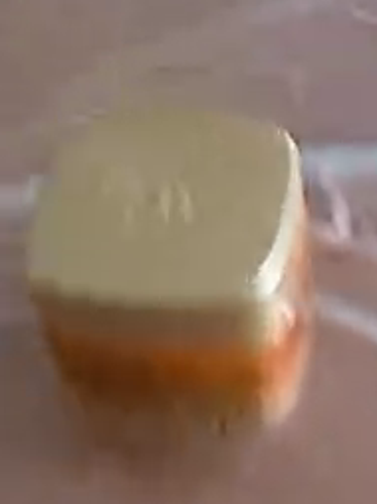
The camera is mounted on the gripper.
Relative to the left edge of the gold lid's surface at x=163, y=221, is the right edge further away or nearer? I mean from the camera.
nearer

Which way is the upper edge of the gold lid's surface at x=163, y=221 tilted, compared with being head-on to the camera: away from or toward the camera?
away

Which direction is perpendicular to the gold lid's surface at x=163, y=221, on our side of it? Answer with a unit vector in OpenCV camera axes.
[-0.16, -0.64, -0.75]

